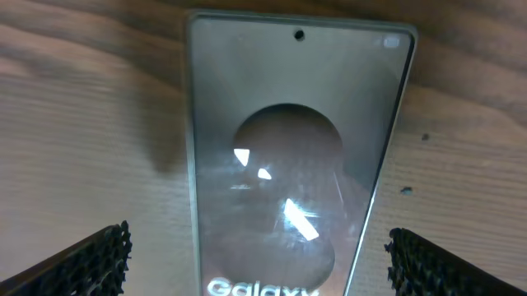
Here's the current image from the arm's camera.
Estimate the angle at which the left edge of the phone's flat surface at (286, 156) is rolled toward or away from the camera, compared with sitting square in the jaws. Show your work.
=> Normal (right, down, forward): x=-0.02, y=0.41, z=-0.91
Line between the fingertips: x=1.00, y=0.01, z=-0.01
Result: Away by 1°.
